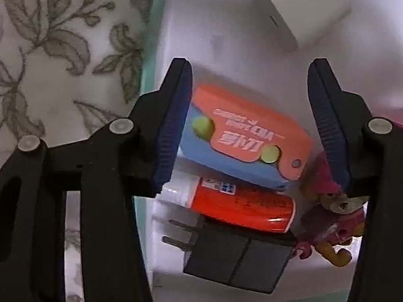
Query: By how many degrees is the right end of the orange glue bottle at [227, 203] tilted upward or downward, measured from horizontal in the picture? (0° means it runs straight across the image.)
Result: down by 16 degrees
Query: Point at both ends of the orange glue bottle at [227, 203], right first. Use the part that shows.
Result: [293, 219] and [162, 181]
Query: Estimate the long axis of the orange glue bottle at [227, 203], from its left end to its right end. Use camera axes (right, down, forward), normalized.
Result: (0.94, 0.33, -0.09)
